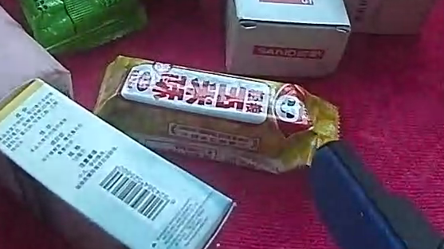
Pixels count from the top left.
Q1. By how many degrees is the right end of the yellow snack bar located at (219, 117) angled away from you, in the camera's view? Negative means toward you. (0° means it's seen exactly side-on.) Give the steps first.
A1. Ends: right (339, 139); left (99, 91)
Axis, left to right (right, down, forward): [0.98, 0.21, -0.02]
Result: -2

